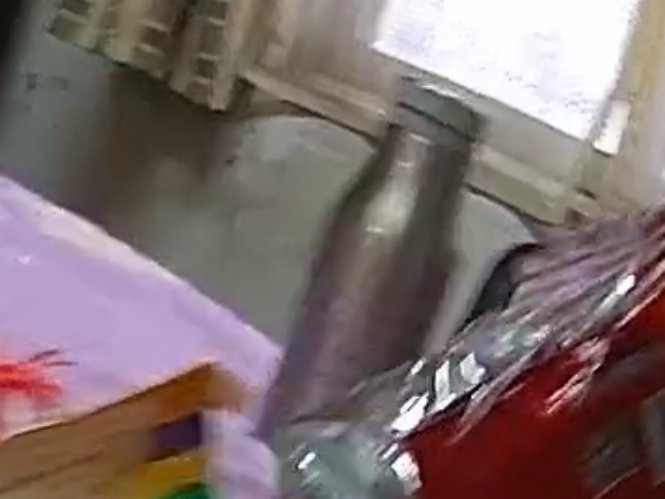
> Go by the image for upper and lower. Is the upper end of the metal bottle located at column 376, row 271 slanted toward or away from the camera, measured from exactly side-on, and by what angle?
Away by 1°.
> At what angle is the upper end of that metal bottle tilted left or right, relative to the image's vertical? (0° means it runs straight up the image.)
Right by 27°.
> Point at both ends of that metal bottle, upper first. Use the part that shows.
column 458, row 96 and column 284, row 442
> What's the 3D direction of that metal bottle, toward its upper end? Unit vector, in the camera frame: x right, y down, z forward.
[0.48, -0.87, 0.01]
